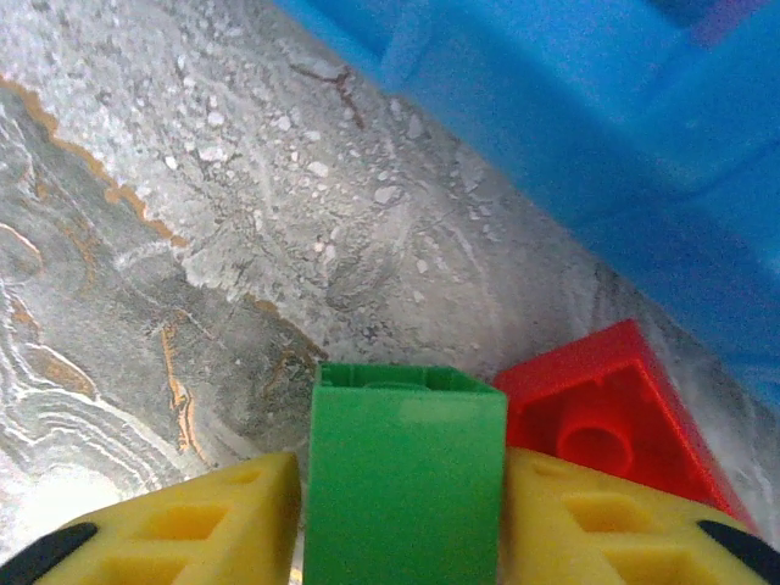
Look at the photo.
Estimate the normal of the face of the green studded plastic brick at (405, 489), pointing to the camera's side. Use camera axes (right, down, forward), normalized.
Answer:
x=0.12, y=0.03, z=-0.99
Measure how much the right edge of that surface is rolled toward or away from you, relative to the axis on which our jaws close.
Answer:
8 degrees away
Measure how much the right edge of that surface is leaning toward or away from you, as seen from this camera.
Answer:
10 degrees away
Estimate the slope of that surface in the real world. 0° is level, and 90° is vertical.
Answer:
3 degrees
